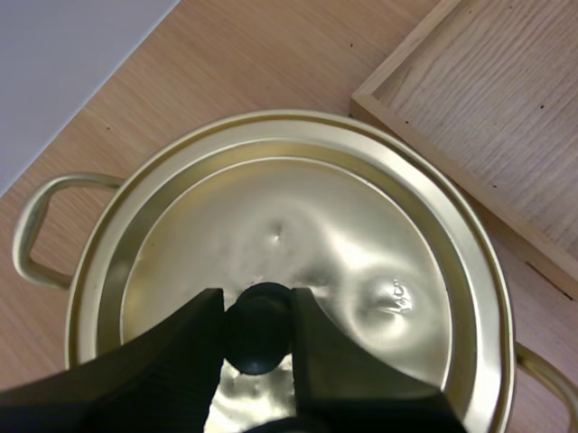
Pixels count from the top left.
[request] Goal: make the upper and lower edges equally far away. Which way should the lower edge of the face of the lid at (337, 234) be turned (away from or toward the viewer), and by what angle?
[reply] Turn it 4° away from the viewer.
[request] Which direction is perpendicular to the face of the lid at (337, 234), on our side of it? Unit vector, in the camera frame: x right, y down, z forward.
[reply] [-0.18, -0.12, -0.98]
